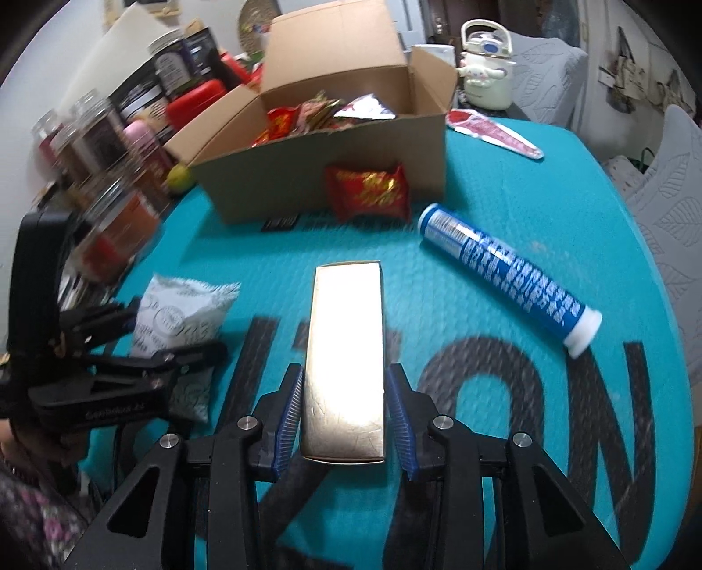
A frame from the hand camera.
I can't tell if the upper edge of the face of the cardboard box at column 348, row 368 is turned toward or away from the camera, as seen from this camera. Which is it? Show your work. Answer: Normal (right, down, forward): x=-0.11, y=-0.56, z=-0.82
Result: away
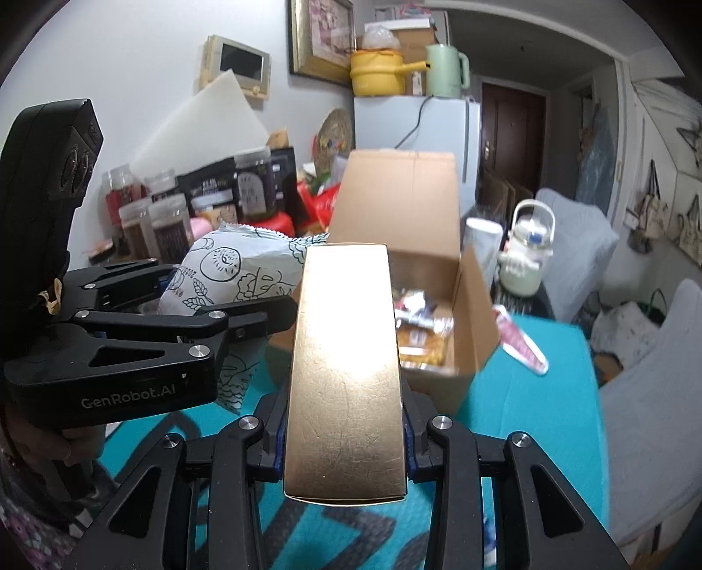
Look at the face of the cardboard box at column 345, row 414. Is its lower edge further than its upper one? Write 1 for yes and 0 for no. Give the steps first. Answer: Normal (right, down, forward): x=0.00, y=-0.65, z=-0.76
Result: 0
